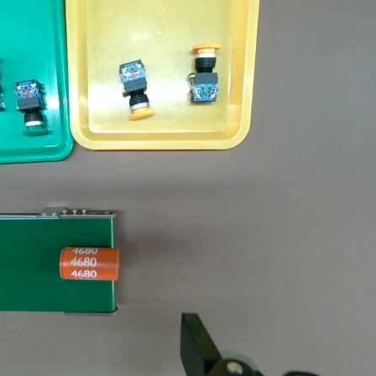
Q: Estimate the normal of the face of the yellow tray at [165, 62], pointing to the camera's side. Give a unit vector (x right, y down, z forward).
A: x=0.16, y=0.17, z=-0.97
